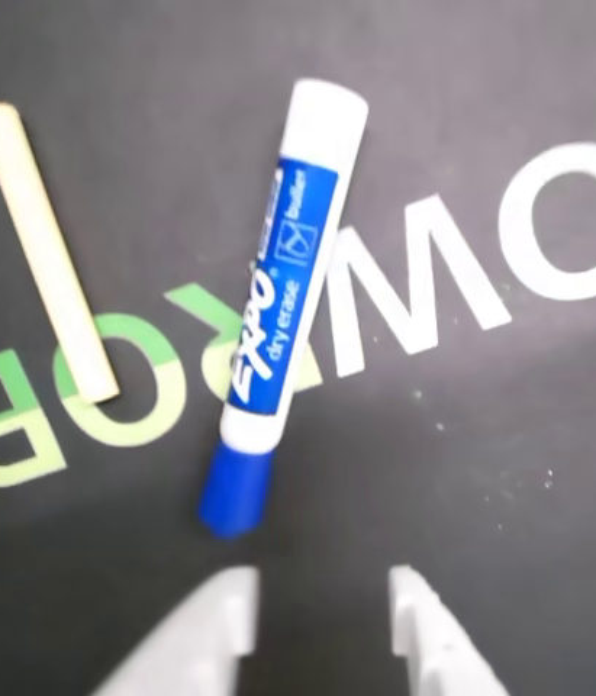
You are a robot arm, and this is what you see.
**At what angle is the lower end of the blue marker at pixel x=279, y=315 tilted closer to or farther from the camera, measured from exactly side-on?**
Farther by 12 deg

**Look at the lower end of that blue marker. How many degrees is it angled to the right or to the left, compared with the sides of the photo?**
Left by 13 deg

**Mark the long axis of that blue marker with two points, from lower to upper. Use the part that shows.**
x=226, y=537 and x=333, y=84

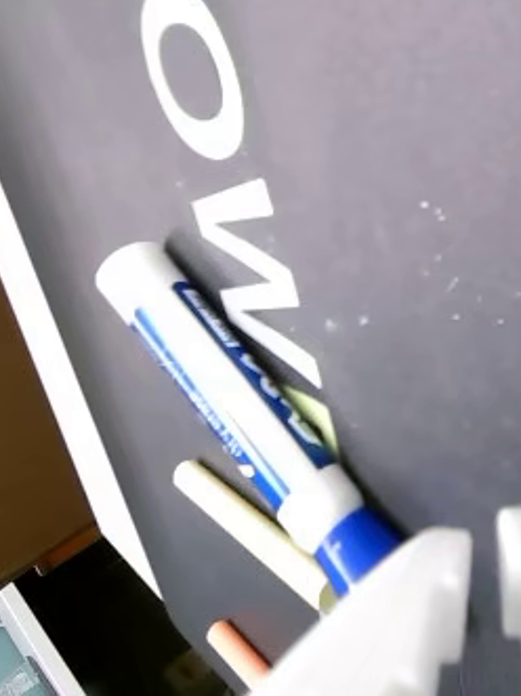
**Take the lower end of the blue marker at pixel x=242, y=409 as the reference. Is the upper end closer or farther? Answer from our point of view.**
Farther

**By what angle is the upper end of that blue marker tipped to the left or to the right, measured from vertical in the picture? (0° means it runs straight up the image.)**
Left by 39 deg

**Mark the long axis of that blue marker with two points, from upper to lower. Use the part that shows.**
x=116, y=251 and x=370, y=571

